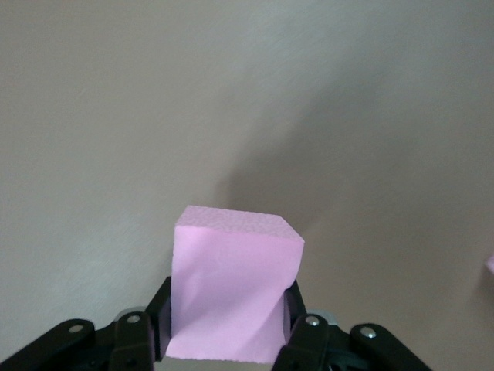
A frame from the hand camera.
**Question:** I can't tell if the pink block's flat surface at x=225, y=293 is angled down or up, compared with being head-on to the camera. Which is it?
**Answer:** down

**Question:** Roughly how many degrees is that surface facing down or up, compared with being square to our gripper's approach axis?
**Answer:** down by 3 deg

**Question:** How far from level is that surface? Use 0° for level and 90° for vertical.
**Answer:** 5 deg

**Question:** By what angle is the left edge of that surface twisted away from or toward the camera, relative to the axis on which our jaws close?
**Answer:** toward the camera by 6 deg

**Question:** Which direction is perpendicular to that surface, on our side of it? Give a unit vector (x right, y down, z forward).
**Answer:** [0.10, 0.13, -0.99]

